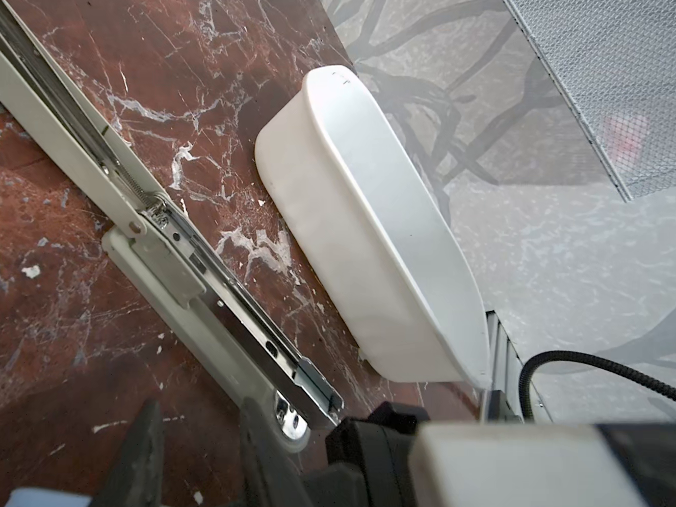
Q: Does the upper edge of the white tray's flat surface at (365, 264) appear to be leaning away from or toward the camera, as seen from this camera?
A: toward the camera
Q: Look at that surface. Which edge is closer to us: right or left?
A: the right edge
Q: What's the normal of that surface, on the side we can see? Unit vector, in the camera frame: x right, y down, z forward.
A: (-0.39, 0.50, -0.78)
